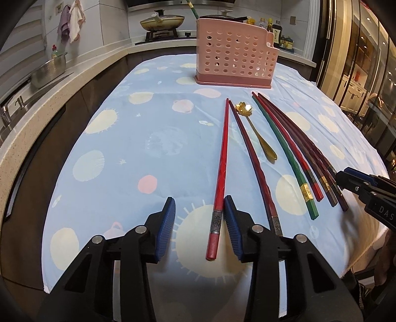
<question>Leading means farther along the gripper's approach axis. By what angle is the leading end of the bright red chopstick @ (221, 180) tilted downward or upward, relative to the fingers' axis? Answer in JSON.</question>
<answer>{"direction": "up", "degrees": 34}</answer>
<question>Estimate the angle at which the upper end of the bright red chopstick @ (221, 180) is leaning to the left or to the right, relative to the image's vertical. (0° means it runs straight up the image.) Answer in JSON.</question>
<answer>{"direction": "right", "degrees": 6}</answer>
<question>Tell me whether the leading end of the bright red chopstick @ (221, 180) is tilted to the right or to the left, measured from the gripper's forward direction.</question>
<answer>right</answer>
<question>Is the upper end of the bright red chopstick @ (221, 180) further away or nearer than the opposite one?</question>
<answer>further away</answer>
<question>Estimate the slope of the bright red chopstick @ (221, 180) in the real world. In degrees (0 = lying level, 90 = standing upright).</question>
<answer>1°</answer>
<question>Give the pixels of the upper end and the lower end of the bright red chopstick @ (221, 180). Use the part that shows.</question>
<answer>(227, 98) and (209, 261)</answer>
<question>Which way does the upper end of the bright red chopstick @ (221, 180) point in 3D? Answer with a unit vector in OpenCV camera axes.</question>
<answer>(0.18, -0.74, 0.65)</answer>
